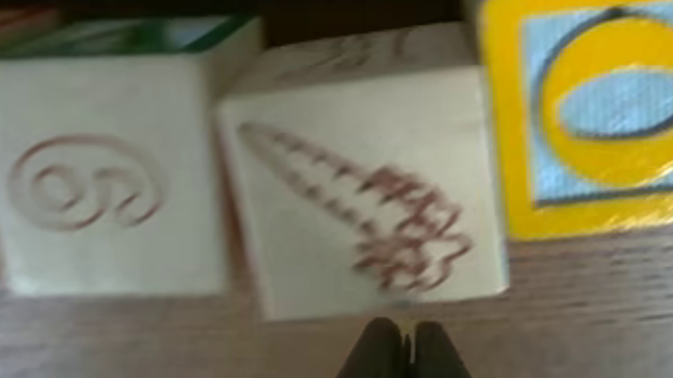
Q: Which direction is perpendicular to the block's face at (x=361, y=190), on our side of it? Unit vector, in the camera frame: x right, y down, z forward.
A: x=-0.08, y=0.39, z=-0.92
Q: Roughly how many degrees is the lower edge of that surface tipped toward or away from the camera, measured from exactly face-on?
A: Away from the camera by 23 deg
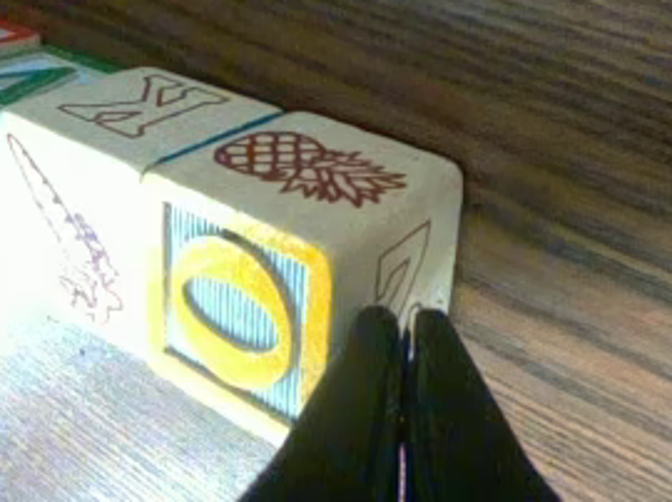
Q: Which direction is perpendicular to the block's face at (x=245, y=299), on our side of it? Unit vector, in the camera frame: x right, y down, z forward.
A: x=-0.57, y=0.39, z=-0.73
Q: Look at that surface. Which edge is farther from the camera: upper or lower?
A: The lower edge
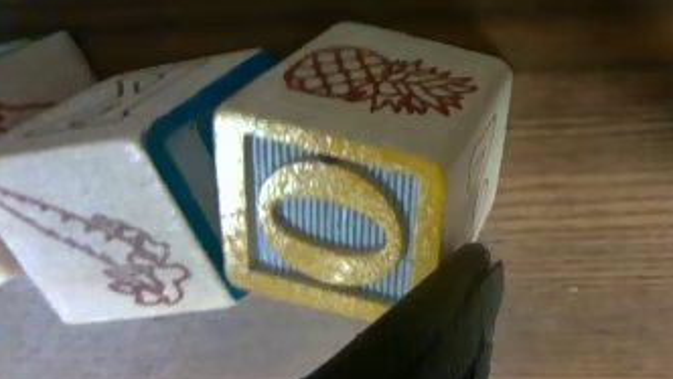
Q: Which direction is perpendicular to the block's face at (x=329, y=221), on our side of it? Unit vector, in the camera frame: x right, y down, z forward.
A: x=-0.46, y=0.48, z=-0.75
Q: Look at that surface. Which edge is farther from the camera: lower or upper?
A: The lower edge
